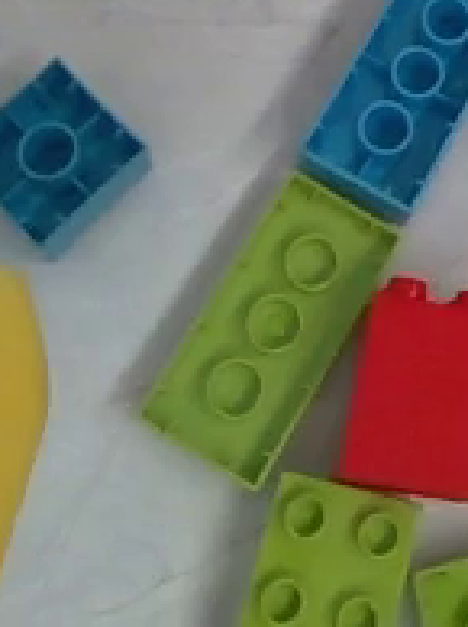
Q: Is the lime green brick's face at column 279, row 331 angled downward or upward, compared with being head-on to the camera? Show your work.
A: Normal (right, down, forward): x=-0.07, y=-0.19, z=-0.98
Result: up
